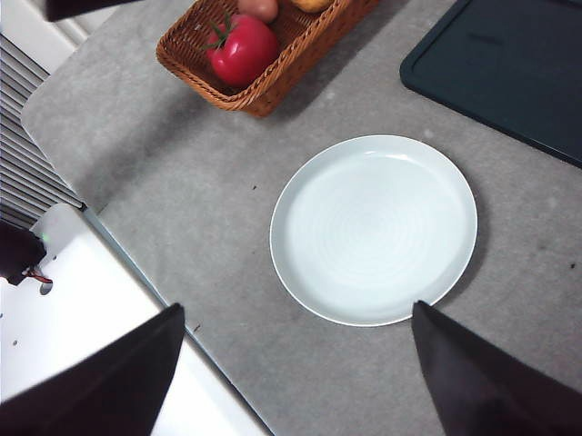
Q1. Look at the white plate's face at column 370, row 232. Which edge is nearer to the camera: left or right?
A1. Right

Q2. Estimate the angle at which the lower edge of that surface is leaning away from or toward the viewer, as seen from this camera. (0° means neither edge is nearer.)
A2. Toward by 21 degrees

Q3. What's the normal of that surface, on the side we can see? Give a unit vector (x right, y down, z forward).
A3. (-0.36, -0.39, -0.85)

